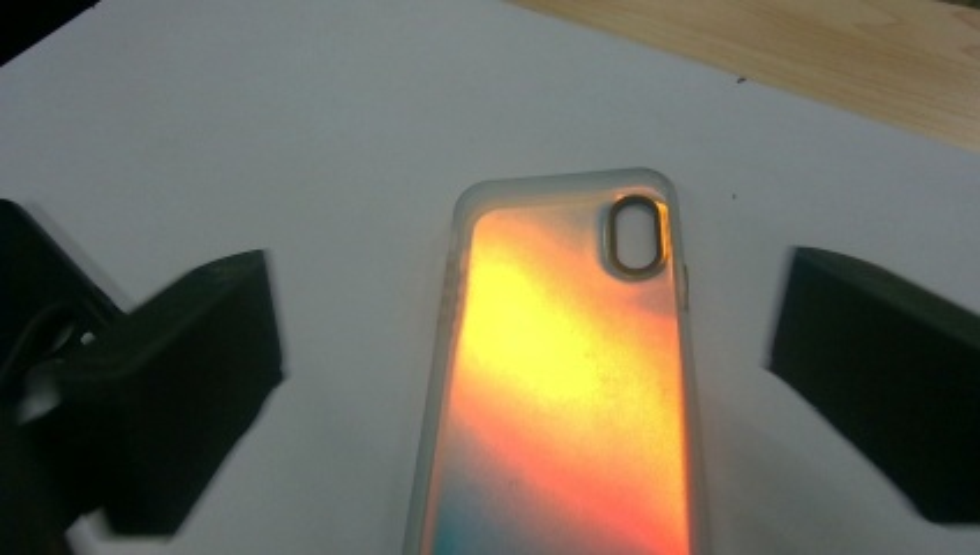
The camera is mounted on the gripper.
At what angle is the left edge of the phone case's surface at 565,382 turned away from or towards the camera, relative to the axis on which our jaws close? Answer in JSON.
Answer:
{"direction": "away", "degrees": 13}
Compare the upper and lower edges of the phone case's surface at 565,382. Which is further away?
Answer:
upper
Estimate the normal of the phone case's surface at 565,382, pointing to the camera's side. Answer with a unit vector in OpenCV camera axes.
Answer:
[-0.21, -0.50, -0.84]
